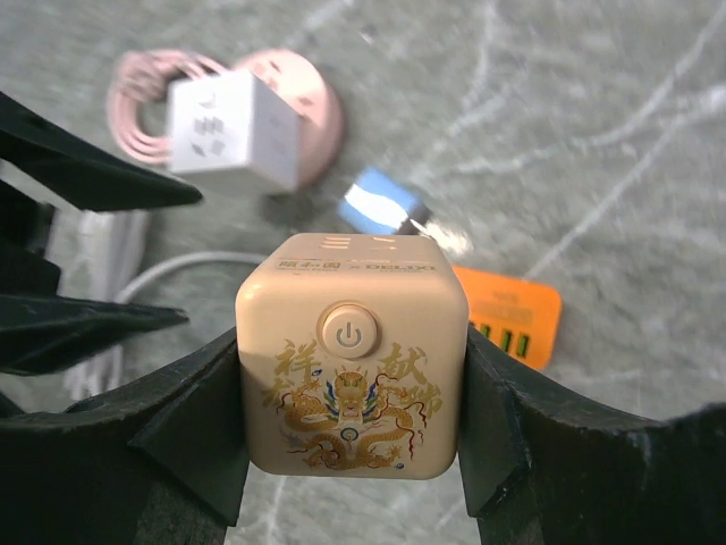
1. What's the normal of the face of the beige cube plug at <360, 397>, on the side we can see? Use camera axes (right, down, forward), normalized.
(-0.03, 0.24, -0.97)
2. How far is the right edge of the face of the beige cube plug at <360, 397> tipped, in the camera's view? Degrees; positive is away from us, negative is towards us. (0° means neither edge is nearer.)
-2
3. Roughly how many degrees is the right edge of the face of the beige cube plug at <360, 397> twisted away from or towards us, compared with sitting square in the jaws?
0°
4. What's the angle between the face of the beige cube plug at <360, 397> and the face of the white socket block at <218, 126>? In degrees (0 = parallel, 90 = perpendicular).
25°
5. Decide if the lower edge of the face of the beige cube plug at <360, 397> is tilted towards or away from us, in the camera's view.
away from us
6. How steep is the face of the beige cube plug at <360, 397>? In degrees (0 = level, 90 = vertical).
26°
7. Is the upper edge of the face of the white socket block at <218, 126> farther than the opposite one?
yep
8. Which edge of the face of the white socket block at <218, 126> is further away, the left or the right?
the left edge
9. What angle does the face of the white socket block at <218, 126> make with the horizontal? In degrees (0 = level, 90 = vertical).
1°
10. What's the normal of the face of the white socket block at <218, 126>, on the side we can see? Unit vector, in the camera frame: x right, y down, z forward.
(-0.32, -0.08, -0.94)
